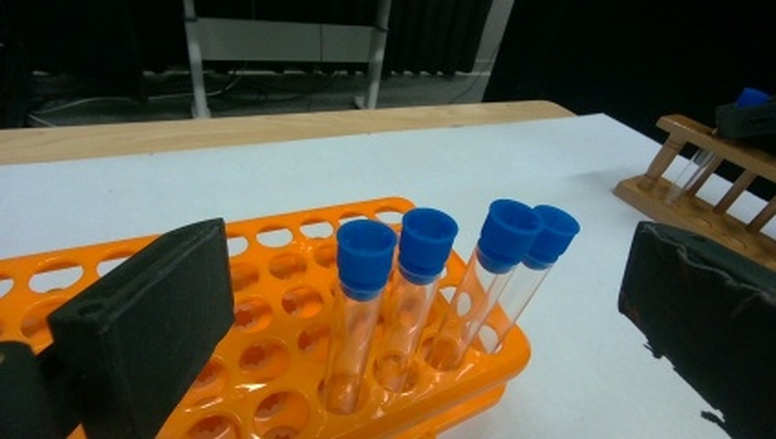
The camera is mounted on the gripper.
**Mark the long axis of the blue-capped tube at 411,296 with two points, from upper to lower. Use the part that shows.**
436,210 and 385,387

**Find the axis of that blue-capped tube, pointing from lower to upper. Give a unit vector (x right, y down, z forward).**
[0.14, -0.76, -0.64]

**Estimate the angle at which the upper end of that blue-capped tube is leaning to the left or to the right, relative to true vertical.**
1° left.

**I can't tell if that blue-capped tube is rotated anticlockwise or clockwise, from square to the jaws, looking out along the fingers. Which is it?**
Clockwise.

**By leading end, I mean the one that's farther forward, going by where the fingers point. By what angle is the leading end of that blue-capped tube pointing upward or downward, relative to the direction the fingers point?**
68° down.

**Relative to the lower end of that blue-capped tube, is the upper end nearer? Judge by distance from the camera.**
Yes.

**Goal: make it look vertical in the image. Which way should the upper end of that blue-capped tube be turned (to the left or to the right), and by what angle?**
Turn it 16° left.

